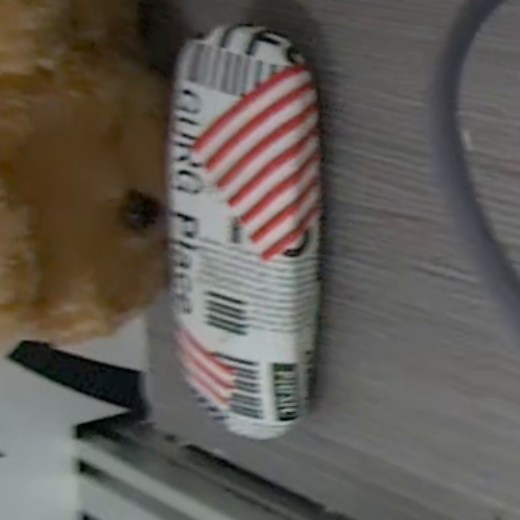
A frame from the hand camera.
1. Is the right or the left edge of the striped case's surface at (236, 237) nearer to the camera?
The right edge.
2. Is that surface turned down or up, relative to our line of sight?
Down.
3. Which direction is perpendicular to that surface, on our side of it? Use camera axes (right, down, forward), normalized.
[-0.66, 0.29, -0.70]
